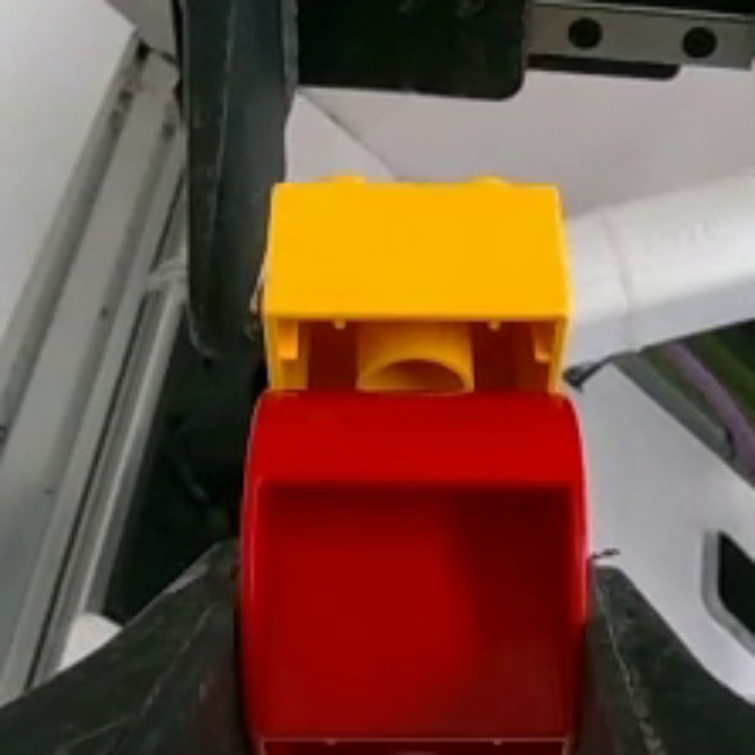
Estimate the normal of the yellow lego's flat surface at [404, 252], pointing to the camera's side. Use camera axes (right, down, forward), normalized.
[-0.02, -0.59, -0.80]
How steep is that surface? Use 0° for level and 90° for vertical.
45°.
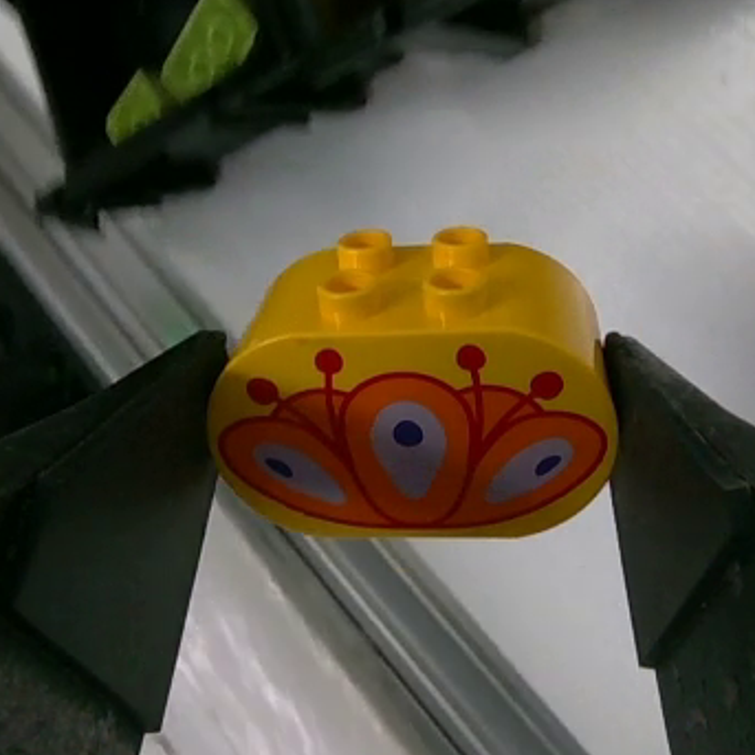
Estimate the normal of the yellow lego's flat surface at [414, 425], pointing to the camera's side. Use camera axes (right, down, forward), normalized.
[-0.15, 0.61, -0.78]
